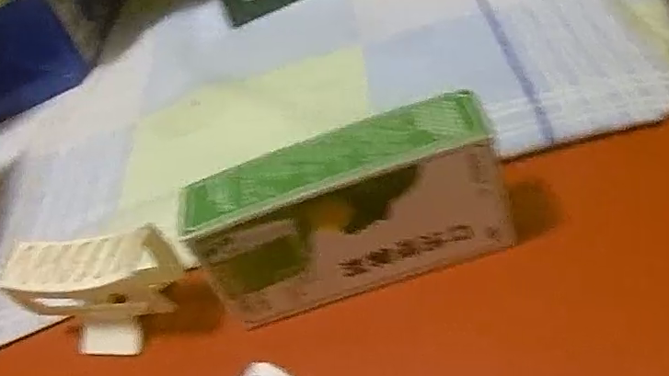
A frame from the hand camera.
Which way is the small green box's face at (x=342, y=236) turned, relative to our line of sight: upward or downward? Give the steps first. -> Normal (right, down, forward): (0.10, 0.59, -0.80)
Result: down
